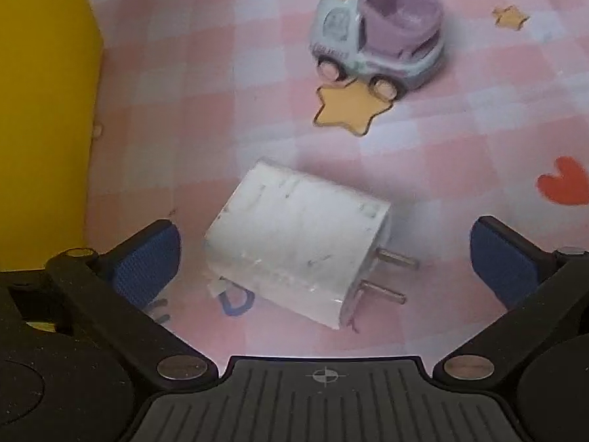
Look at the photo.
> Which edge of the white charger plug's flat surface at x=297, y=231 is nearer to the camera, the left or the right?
the right edge
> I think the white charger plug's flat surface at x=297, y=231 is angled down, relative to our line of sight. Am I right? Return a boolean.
false
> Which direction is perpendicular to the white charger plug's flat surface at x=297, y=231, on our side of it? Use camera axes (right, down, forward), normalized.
(-0.13, -0.48, -0.87)
